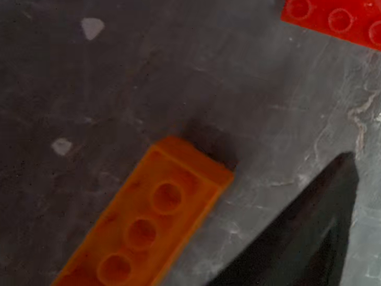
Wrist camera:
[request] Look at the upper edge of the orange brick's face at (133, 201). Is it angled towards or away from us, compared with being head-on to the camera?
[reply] towards
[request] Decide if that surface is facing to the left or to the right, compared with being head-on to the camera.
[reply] left
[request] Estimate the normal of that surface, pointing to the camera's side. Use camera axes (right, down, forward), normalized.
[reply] [-0.51, 0.38, -0.77]
